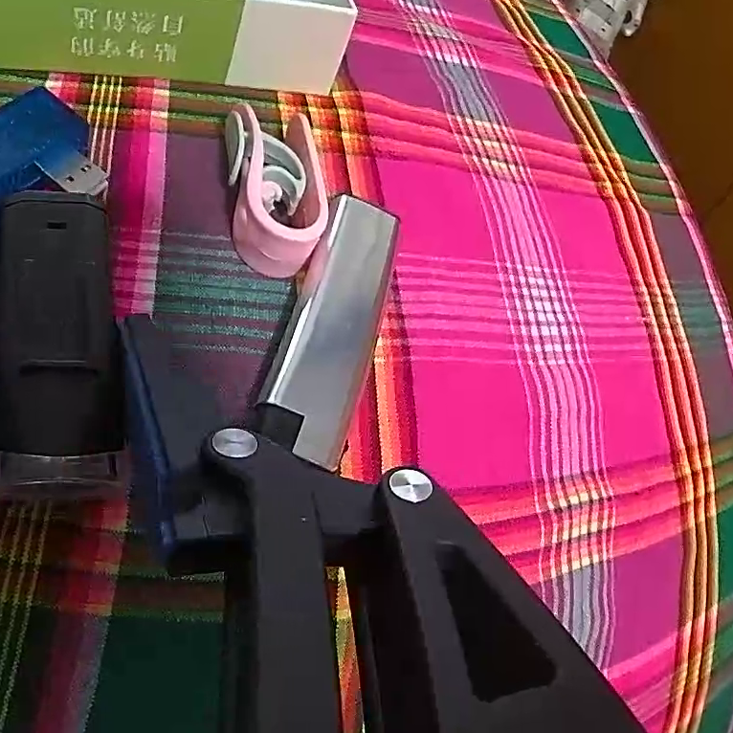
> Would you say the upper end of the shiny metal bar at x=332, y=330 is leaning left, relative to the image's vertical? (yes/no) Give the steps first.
Ends: upper x=368, y=200; lower x=286, y=457
Result: no
